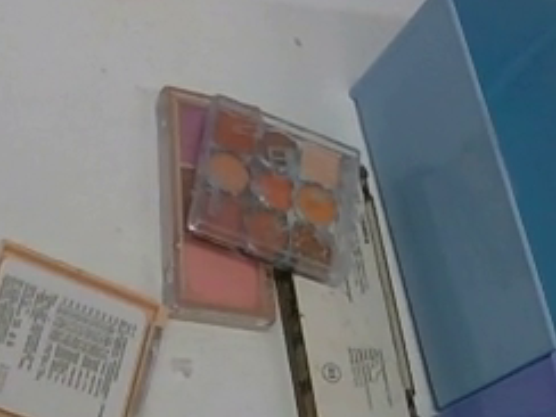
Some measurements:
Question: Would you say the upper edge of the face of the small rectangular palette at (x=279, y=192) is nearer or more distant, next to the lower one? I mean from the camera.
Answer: More distant

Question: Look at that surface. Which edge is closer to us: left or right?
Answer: Left

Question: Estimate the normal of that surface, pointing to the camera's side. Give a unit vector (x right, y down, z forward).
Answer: x=0.45, y=-0.50, z=-0.74

